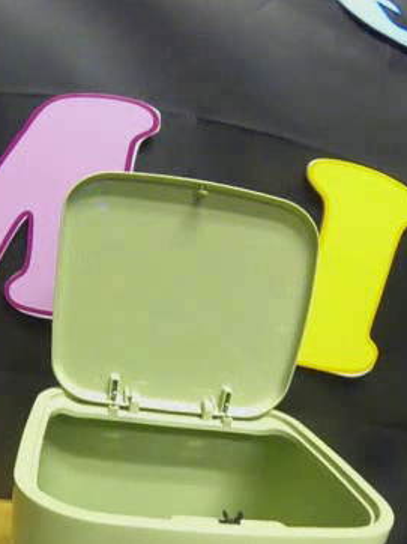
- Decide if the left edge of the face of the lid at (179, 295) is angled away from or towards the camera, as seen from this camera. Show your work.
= Normal (right, down, forward): x=0.21, y=0.08, z=-0.98
Result: towards
